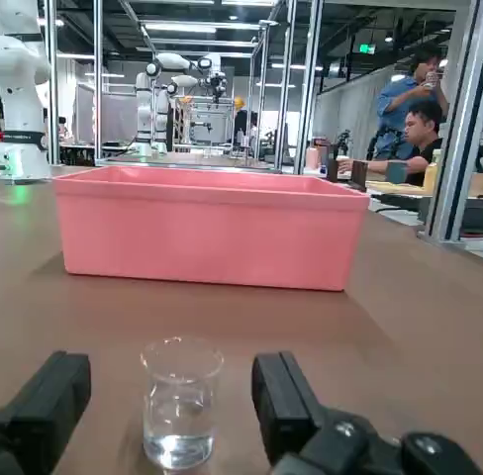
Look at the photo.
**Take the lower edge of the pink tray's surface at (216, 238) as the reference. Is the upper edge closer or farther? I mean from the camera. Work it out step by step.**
Normal (right, down, forward): x=0.06, y=0.33, z=-0.94
Result: Closer.

